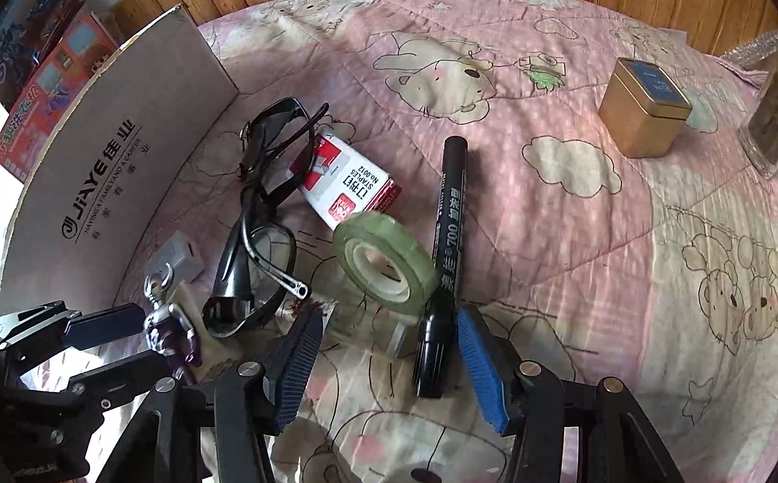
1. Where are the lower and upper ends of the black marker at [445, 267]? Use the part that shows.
[428, 398] and [455, 136]
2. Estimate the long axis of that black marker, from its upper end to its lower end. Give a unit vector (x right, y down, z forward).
[-0.16, 0.91, -0.39]
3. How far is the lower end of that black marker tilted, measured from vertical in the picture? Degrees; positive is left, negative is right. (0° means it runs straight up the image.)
6
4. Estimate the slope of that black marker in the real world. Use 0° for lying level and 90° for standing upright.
1 deg
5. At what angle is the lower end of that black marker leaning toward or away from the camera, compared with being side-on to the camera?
24 deg toward the camera
